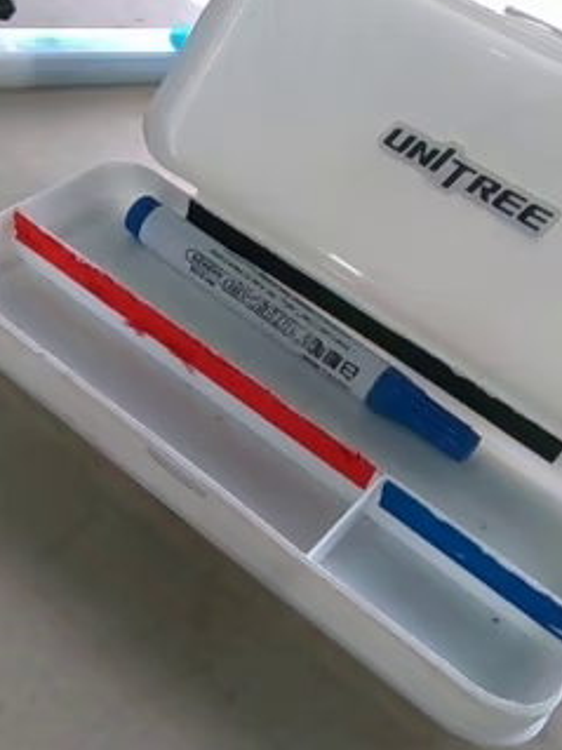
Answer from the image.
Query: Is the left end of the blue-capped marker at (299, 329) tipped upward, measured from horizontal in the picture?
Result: yes
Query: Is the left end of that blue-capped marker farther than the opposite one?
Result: yes
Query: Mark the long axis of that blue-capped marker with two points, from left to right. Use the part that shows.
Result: (128, 210) and (474, 451)
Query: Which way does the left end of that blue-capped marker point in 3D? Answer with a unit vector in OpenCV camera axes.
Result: (-0.76, -0.56, 0.32)
